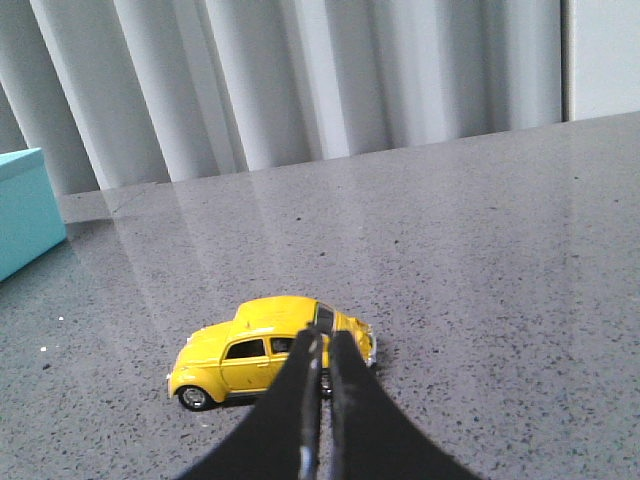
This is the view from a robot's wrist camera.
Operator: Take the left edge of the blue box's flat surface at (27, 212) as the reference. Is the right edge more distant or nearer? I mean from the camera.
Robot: more distant
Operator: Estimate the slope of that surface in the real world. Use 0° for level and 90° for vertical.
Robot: 85 degrees
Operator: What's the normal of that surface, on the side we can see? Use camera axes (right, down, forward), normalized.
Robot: x=0.97, y=0.01, z=-0.26
